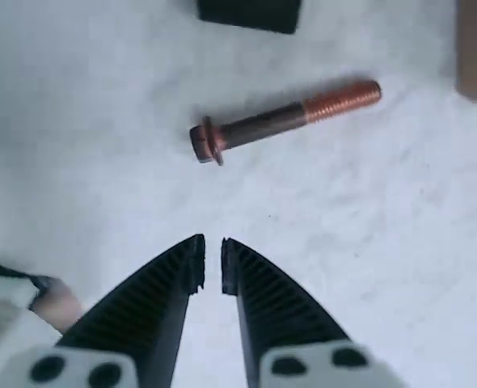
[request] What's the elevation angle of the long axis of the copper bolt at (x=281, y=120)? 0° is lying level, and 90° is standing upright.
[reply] 2 degrees
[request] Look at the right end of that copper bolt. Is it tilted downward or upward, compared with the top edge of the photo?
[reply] Upward
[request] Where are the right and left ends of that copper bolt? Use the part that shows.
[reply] (x=380, y=89) and (x=193, y=148)
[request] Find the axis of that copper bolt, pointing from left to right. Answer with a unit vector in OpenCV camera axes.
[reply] [0.96, -0.28, -0.10]
